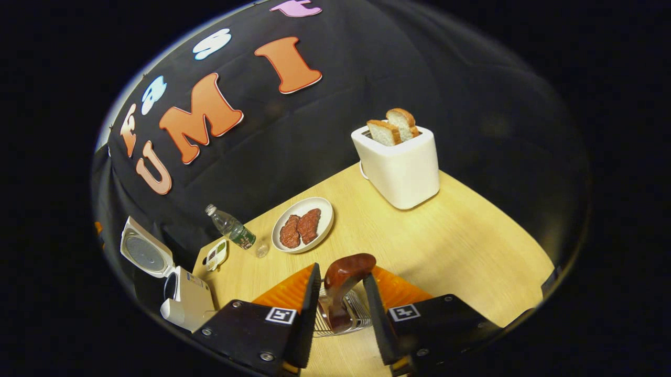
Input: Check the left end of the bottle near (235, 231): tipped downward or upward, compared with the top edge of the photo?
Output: upward
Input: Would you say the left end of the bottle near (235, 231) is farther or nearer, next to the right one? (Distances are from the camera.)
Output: nearer
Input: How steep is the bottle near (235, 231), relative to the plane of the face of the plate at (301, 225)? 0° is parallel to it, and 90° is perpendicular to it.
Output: 82 degrees
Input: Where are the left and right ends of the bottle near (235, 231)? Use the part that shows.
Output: (207, 206) and (265, 255)
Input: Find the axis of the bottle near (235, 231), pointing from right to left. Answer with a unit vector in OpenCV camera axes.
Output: (-0.50, -0.75, -0.43)
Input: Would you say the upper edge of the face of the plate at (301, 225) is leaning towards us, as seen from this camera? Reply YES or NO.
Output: NO
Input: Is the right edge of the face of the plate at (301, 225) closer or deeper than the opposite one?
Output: closer
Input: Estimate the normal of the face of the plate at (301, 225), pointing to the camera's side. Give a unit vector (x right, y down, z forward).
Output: (-0.42, -0.73, -0.54)
